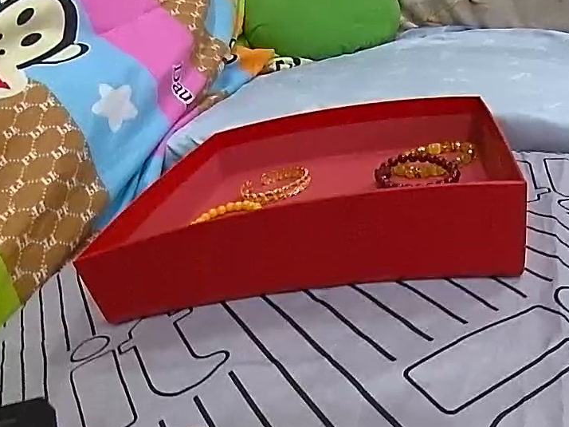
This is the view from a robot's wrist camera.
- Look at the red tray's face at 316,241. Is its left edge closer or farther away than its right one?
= Farther away
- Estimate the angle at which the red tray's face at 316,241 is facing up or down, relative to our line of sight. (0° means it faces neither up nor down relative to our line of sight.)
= 30° down
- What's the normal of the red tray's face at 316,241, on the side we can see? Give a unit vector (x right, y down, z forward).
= [-0.21, 0.44, -0.87]
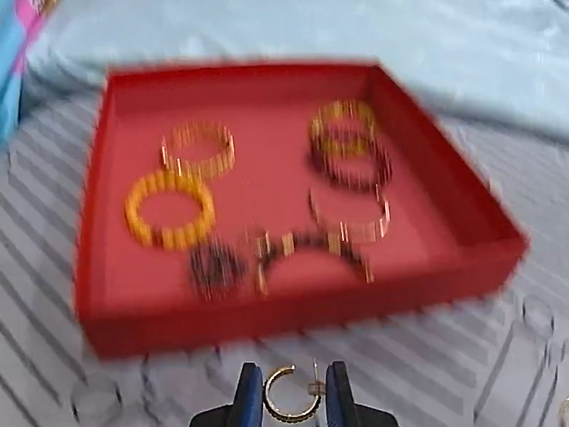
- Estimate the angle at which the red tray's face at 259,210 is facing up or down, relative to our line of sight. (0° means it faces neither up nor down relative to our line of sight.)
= 46° up
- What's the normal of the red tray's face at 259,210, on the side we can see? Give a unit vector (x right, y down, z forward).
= [0.09, -0.72, -0.69]
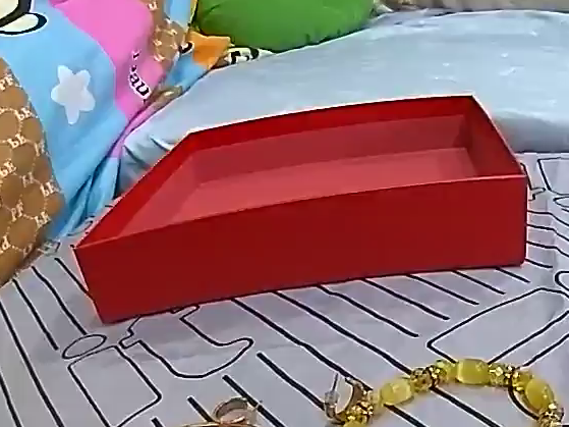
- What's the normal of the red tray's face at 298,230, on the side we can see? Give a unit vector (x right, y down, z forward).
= [-0.12, 0.39, -0.91]
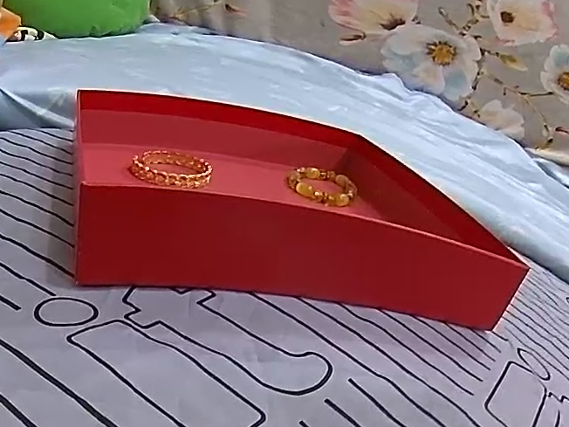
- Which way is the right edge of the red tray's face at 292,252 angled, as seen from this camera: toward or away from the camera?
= Away
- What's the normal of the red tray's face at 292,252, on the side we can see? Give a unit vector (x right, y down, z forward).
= [0.30, 0.45, -0.84]
